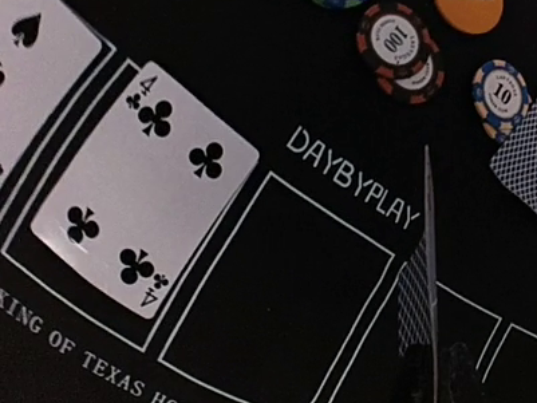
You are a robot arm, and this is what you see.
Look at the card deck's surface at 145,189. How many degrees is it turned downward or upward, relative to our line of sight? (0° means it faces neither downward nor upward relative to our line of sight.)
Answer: 0°
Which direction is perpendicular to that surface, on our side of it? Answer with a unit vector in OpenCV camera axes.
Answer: x=0.23, y=0.03, z=-0.97
